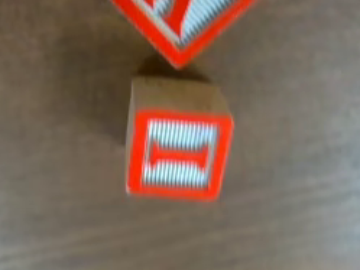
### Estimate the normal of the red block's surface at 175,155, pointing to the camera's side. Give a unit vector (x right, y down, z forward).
[0.10, 0.44, -0.89]

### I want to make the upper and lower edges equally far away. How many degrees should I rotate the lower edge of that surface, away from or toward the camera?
turn it 29° toward the camera

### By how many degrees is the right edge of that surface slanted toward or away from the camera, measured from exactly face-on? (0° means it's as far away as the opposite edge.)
6° away

